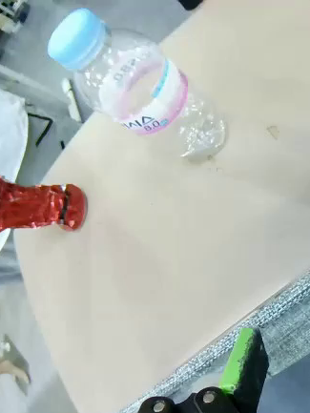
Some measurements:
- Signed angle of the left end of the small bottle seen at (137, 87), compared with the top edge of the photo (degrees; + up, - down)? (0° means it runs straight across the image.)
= 38
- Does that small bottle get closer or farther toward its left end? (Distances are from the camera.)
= closer
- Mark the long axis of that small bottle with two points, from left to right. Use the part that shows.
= (57, 26) and (218, 150)
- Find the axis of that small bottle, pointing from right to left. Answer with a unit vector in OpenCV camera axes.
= (-0.61, -0.21, -0.76)
